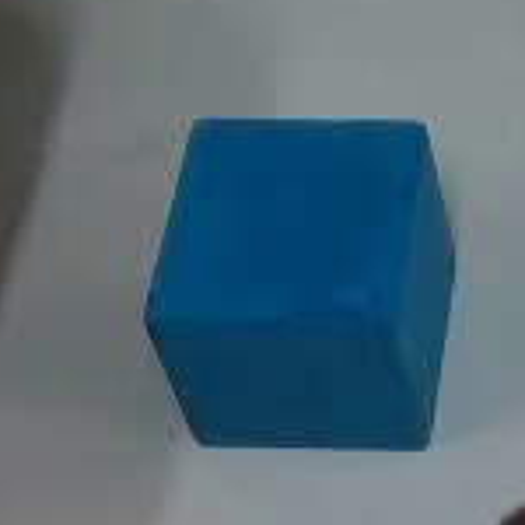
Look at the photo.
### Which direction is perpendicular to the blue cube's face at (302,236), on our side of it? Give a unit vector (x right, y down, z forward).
[-0.20, -0.58, -0.79]

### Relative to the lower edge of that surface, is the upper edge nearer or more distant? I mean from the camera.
more distant

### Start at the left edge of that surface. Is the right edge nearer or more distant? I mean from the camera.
nearer

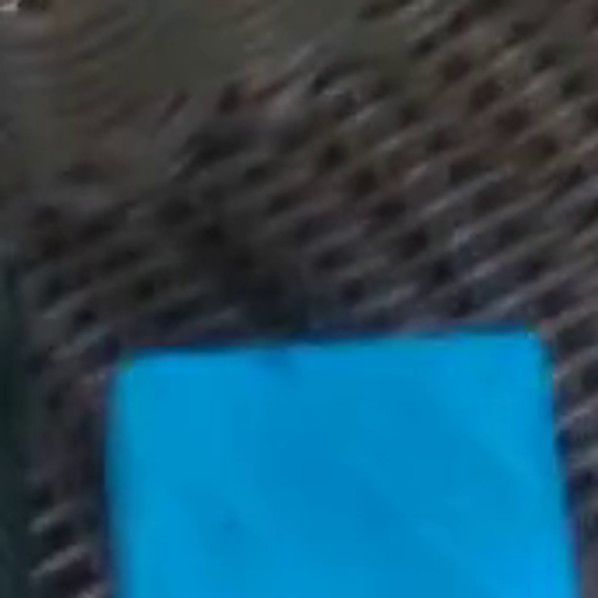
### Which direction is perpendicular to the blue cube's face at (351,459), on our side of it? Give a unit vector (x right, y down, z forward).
[0.14, -0.10, -0.98]

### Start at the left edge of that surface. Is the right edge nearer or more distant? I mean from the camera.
more distant

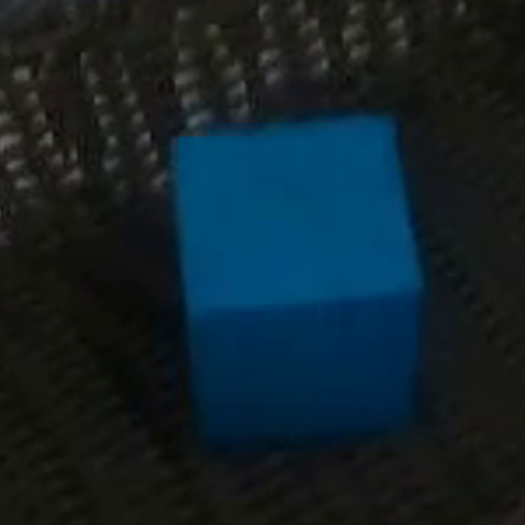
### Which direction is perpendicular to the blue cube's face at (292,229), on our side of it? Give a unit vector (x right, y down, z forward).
[0.00, -0.60, -0.80]

